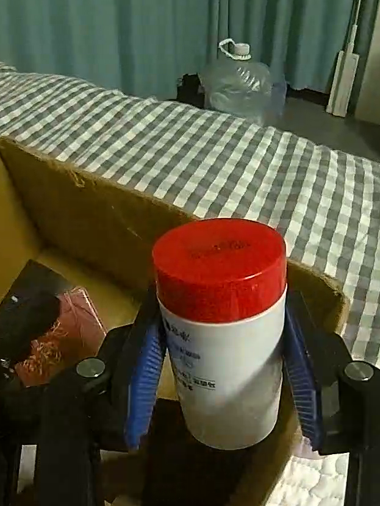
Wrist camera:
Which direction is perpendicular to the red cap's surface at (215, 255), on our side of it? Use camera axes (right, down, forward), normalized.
(-0.12, -0.84, -0.53)
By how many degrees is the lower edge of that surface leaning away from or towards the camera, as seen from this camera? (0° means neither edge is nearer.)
57° towards the camera
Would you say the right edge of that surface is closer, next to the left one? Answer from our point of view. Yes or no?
yes
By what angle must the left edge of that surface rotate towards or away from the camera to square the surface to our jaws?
turn it 5° towards the camera
